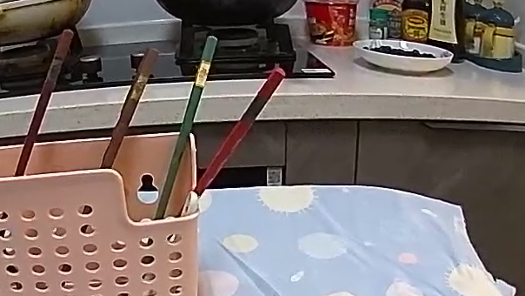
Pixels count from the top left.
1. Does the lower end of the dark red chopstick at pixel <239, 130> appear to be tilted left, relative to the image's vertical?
yes
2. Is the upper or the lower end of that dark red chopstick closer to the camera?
upper
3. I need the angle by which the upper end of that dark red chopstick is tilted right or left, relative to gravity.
right by 32°
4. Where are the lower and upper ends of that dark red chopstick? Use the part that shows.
<196, 193> and <282, 68>
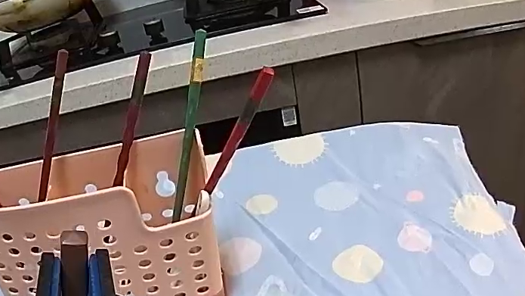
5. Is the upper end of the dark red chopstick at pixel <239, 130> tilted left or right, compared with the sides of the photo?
right
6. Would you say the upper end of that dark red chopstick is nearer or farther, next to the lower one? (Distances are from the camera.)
nearer
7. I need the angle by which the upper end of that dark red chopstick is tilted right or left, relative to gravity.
right by 31°
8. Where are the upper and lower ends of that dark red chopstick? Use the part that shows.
<270, 67> and <206, 192>
